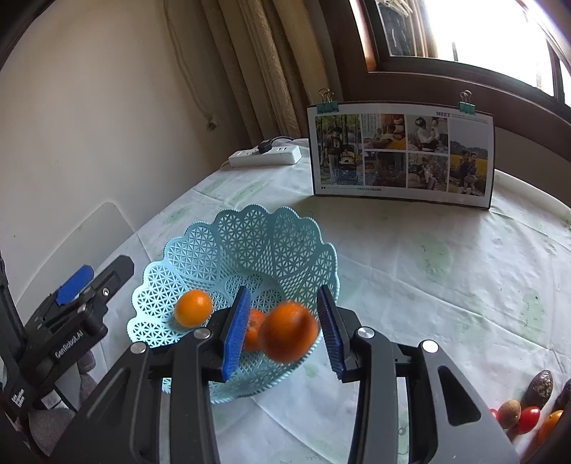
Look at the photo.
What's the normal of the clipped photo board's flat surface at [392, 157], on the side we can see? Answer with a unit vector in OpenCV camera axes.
x=-0.42, y=0.41, z=-0.81
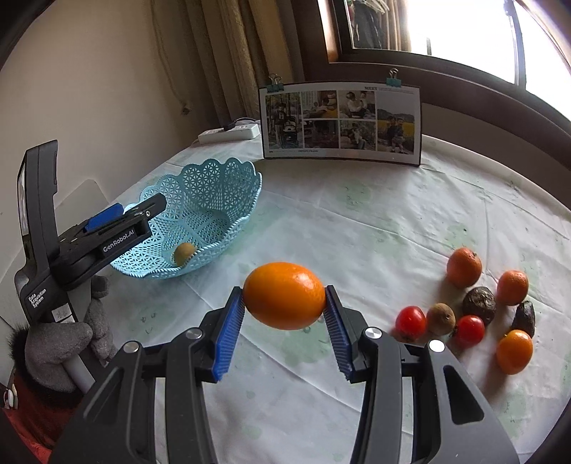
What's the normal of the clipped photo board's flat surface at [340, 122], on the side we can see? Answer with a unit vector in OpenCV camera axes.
x=-0.32, y=0.44, z=-0.84
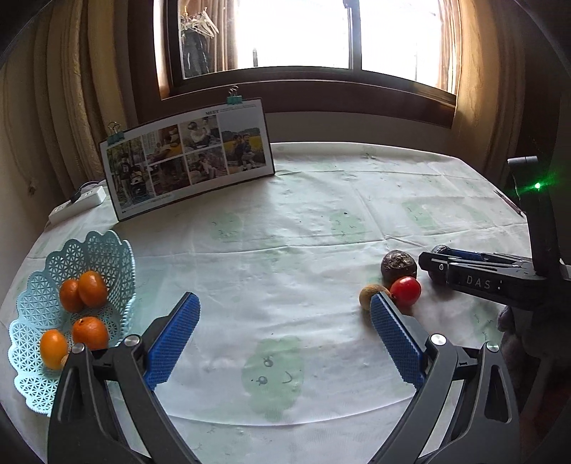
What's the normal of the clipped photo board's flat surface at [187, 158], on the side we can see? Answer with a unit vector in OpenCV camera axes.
x=0.40, y=0.30, z=-0.87
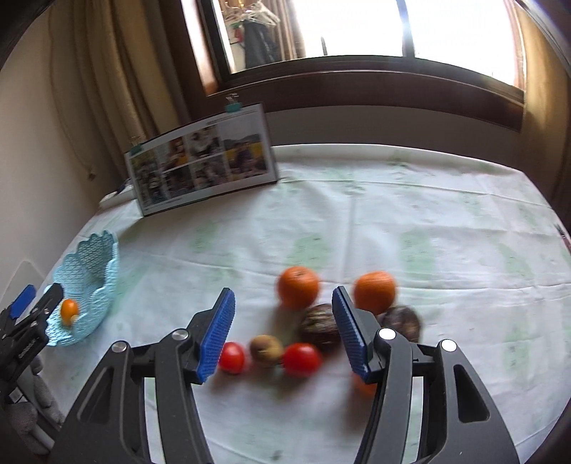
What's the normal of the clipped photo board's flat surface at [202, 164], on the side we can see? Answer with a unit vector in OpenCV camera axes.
x=0.02, y=0.39, z=-0.92
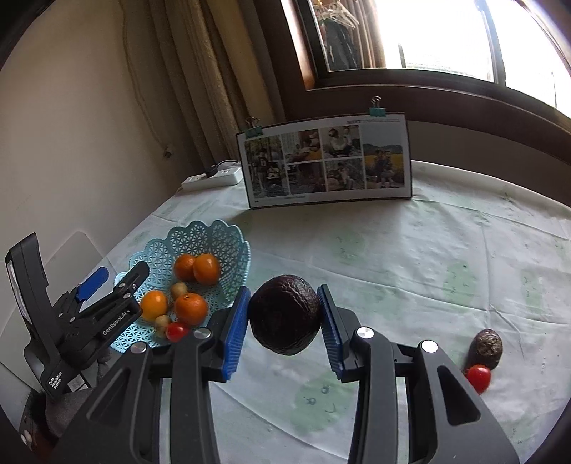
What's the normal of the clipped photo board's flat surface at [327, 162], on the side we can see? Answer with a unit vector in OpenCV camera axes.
x=-0.25, y=0.37, z=-0.89
